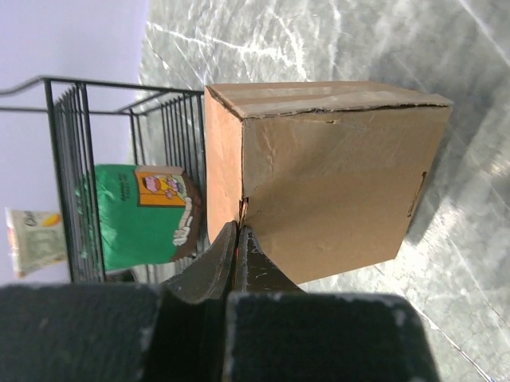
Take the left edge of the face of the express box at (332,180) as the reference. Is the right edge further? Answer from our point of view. yes
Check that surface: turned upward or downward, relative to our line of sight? down
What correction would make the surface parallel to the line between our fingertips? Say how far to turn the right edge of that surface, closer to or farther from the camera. turn it closer to the camera by 22°
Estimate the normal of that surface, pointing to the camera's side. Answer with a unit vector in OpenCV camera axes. [0.36, 0.49, -0.79]
